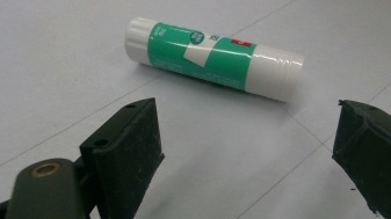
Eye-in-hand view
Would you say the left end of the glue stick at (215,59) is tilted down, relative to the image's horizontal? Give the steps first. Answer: Ends: left (125,35); right (297,81)
Result: No.
